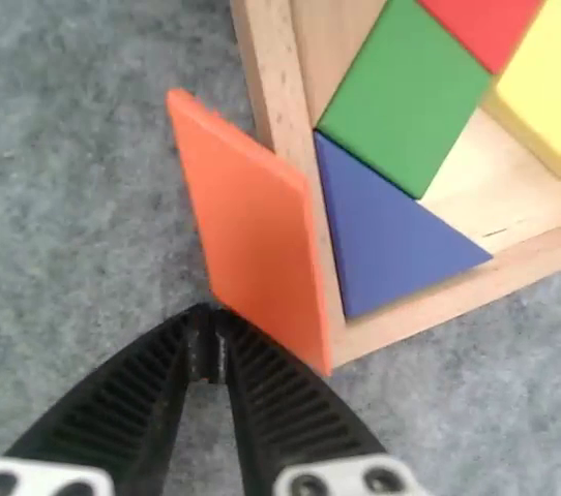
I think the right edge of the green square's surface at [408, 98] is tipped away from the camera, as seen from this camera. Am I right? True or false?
True
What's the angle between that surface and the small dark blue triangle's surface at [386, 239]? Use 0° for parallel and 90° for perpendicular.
1 deg
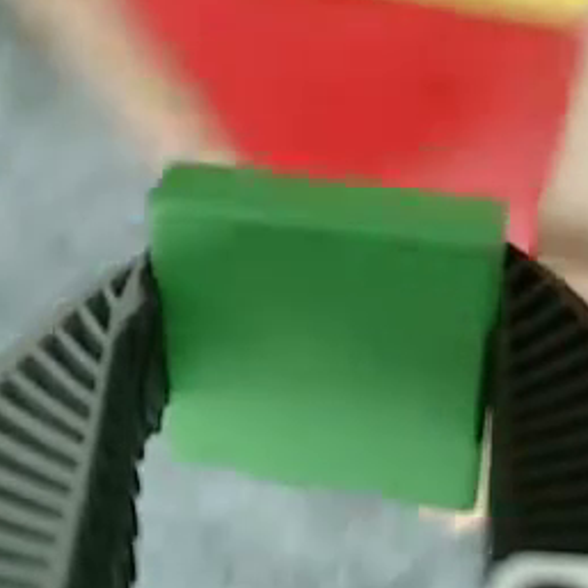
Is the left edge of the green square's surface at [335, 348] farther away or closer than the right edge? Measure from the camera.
Farther away
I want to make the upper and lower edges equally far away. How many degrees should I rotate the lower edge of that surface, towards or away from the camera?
Turn it towards the camera by 38 deg
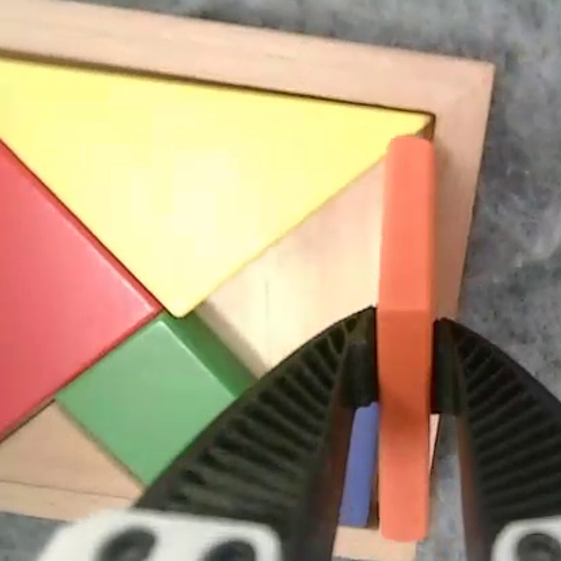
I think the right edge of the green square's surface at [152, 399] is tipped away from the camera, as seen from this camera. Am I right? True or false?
False
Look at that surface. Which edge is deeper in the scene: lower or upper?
Lower
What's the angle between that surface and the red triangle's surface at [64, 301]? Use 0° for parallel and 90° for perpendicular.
4 deg
